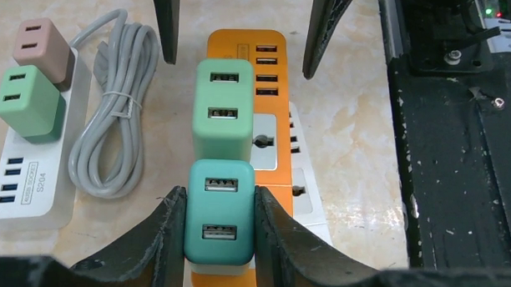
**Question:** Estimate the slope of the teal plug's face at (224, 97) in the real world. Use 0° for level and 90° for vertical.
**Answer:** 6 degrees.

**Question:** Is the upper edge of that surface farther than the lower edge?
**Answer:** Yes.

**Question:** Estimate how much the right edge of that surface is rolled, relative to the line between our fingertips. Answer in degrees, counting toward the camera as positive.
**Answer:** 0

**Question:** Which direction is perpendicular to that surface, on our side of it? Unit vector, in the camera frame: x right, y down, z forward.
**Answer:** [0.10, -0.41, -0.91]

